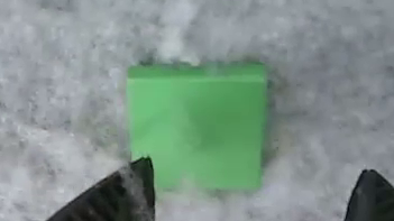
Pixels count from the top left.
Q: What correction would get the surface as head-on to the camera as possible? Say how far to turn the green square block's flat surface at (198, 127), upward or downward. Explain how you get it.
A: Normal (right, down, forward): (-0.05, 0.49, -0.87)
Result: Turn it up by 31 degrees
